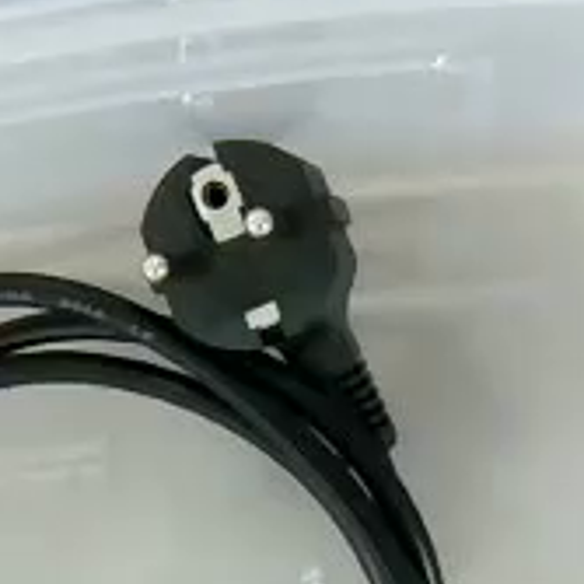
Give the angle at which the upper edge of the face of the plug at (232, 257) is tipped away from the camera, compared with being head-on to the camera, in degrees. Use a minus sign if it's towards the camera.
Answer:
-8
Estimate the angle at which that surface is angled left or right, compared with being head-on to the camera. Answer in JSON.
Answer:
{"direction": "left", "degrees": 15}
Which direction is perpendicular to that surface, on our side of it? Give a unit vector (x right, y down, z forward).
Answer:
(-0.22, 0.16, -0.96)
